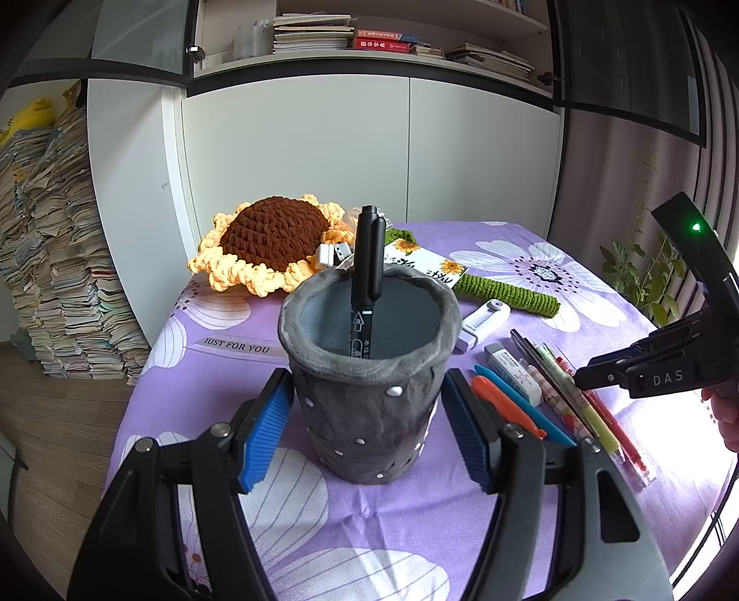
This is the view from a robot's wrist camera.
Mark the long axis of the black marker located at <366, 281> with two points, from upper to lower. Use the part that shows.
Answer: <374, 205> and <358, 358>
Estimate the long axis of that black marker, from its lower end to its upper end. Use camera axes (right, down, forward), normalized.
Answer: x=0.10, y=-0.96, z=-0.26
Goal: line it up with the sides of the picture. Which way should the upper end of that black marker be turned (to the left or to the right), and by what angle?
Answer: turn it 6 deg to the left
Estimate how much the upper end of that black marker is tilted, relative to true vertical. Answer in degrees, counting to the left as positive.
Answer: -6
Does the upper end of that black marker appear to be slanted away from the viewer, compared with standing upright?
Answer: yes
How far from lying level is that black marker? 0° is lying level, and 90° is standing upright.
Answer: 71 deg
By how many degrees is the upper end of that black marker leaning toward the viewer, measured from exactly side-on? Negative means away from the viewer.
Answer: 12
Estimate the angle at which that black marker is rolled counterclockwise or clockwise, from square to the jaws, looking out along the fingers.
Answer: 5 deg clockwise
